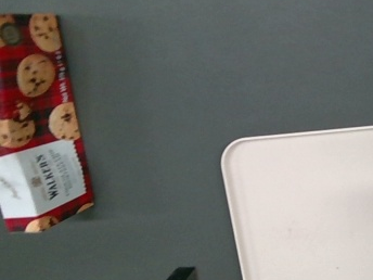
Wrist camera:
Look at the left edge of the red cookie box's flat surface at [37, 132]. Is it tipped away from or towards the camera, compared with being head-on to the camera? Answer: Towards the camera.
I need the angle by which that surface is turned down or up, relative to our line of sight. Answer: Up by 4 degrees.
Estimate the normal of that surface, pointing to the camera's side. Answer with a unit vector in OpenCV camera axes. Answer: (0.84, -0.05, -0.54)
